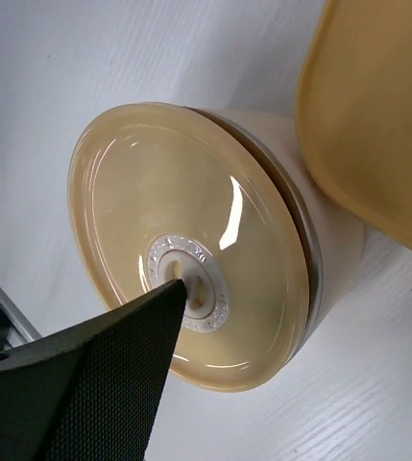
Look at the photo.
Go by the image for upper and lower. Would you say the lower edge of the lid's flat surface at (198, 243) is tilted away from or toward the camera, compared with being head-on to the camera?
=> away
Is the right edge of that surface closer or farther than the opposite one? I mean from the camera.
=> closer
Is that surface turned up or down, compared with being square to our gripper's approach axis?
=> up
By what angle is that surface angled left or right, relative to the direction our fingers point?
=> left by 32 deg
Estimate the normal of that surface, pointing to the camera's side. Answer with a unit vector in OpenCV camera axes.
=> (-0.67, 0.31, -0.68)
